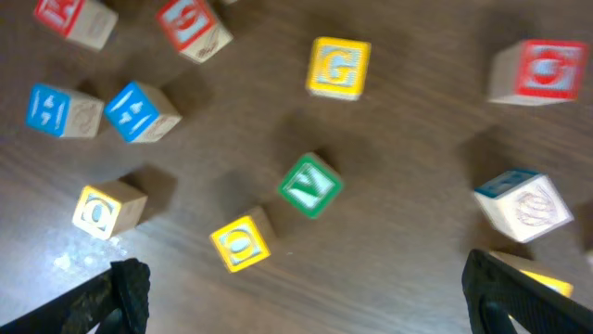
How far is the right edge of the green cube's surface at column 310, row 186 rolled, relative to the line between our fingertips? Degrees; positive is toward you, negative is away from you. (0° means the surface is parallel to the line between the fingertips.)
6
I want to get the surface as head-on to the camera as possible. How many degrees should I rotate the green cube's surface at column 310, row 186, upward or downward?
Turn it 6° upward
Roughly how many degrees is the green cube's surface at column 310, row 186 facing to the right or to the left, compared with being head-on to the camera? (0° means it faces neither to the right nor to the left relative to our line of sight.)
4° to the left
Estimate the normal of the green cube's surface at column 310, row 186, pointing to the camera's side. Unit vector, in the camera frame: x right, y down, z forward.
(-0.11, 0.04, -0.99)
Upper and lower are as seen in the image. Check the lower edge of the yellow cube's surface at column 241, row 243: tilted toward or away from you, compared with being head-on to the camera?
Away from me
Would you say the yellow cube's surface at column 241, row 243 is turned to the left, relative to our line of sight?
Yep
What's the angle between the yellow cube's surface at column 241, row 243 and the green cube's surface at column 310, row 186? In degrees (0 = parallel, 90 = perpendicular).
4°
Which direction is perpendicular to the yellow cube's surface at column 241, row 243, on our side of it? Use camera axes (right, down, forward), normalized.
(-0.14, 0.10, -0.98)
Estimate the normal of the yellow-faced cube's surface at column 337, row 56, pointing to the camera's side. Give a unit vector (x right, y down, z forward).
(-0.15, 0.18, -0.97)
